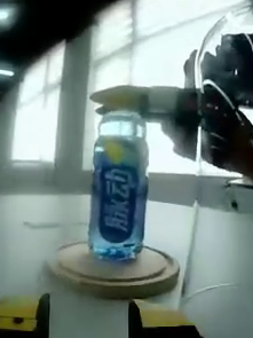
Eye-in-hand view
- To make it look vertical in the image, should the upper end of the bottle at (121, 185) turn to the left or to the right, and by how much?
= Turn it 3° left.
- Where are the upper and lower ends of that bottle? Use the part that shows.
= (124, 111) and (117, 260)
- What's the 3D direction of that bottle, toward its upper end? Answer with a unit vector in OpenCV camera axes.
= [0.04, -1.00, -0.02]
